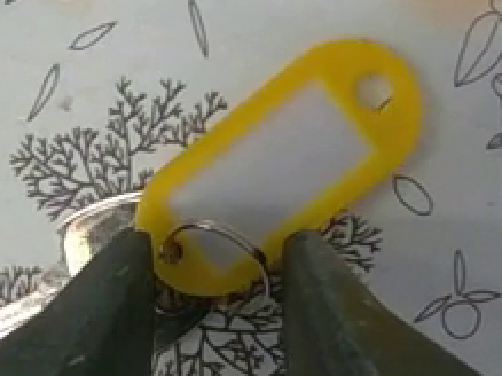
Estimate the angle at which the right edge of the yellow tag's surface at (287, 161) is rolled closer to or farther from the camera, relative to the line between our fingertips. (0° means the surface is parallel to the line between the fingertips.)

closer to the camera by 7°

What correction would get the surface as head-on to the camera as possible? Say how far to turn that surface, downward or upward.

0°

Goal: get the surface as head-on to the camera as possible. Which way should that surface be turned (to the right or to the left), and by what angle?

turn it to the right by 4°

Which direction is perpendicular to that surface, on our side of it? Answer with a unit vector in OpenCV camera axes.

(-0.10, 0.02, -0.99)

